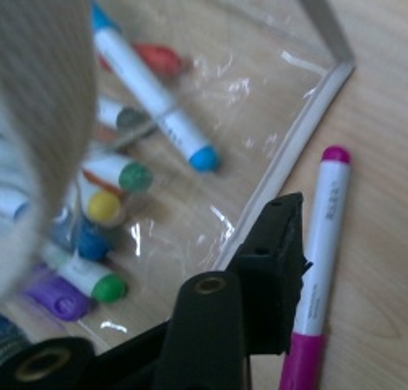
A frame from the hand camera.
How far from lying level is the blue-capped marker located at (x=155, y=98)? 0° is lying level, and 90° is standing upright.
10 degrees
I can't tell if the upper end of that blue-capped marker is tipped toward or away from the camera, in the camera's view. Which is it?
away
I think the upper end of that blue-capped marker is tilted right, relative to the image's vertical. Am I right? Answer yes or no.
no
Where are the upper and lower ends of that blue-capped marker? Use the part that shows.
(x=82, y=8) and (x=212, y=170)
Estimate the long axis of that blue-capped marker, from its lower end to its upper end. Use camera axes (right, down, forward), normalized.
x=-0.58, y=-0.77, z=0.26
